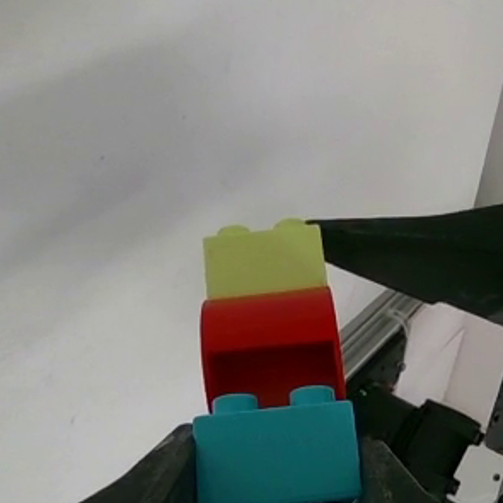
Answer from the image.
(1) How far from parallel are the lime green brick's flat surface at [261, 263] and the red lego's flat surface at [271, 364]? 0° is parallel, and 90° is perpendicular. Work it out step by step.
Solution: Normal (right, down, forward): (-0.10, -0.58, -0.81)
Other normal: (-0.07, -0.27, -0.96)
Result: 20 deg
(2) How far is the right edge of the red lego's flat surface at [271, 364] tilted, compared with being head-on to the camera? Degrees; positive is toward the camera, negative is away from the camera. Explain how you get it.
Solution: Normal (right, down, forward): (-0.07, -0.27, -0.96)
Result: 2
